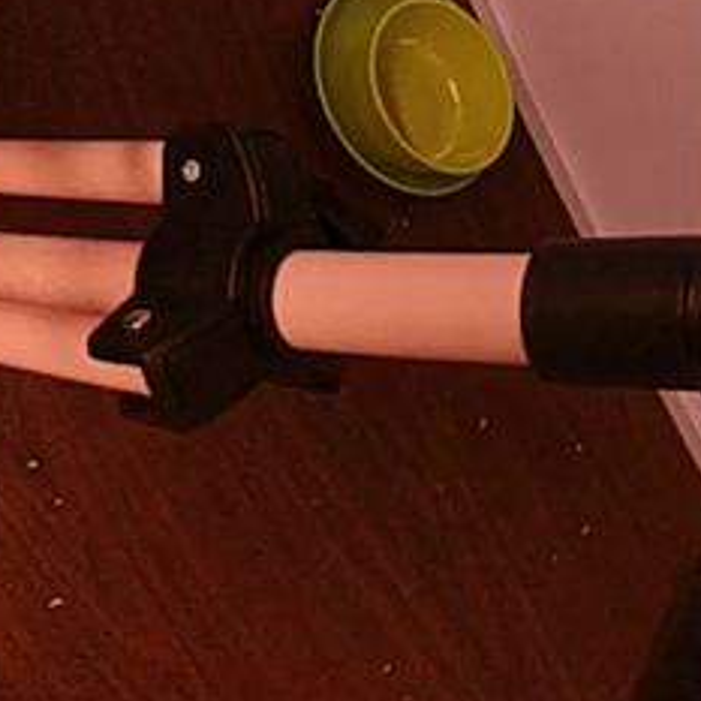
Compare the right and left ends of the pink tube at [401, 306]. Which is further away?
Left
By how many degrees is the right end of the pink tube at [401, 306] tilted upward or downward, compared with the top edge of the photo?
Down by 1°
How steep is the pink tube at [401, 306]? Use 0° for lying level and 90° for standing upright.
65°
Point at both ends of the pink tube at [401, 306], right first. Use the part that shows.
[528, 307] and [275, 301]
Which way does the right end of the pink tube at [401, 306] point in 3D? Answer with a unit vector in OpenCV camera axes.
x=0.83, y=0.03, z=-0.56
